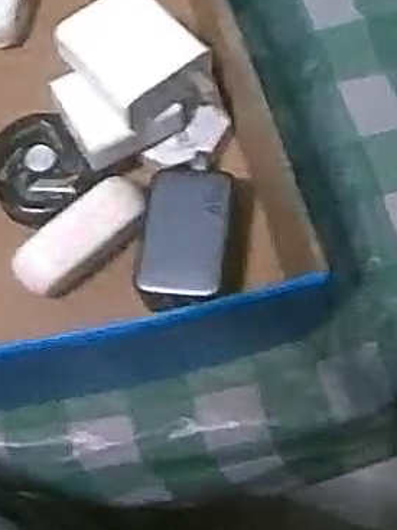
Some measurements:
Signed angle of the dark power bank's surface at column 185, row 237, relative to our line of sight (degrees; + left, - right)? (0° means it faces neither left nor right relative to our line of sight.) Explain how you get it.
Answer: Normal (right, down, forward): (-0.09, -0.30, -0.95)
Result: 6
